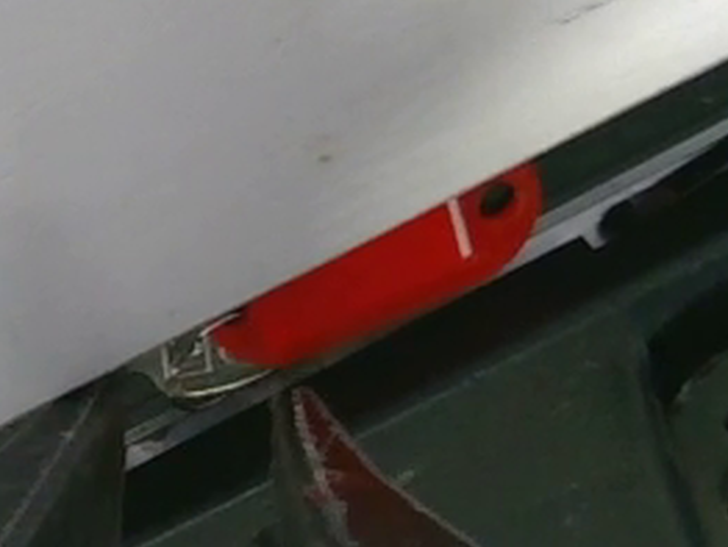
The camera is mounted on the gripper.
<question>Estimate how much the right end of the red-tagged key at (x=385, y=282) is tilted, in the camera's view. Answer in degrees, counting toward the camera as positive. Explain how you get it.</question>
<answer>Ends: right (x=552, y=205); left (x=223, y=357)
Axis, left to right (right, down, forward): [0.91, -0.42, 0.06]
Result: -4</answer>
